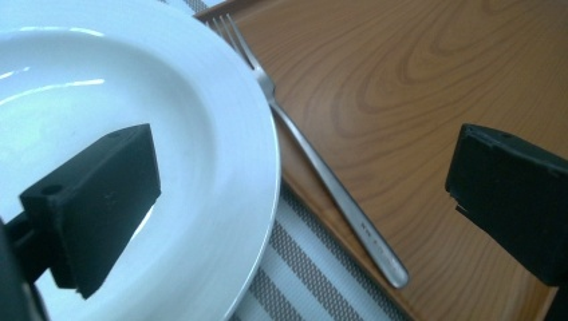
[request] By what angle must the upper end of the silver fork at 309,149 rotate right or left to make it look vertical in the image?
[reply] turn it right by 34°
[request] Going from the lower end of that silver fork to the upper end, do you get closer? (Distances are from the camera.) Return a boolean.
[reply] false
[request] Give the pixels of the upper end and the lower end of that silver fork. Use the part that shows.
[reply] 217,14 and 402,287
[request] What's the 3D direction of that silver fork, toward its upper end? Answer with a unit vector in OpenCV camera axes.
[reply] [-0.51, -0.81, 0.29]
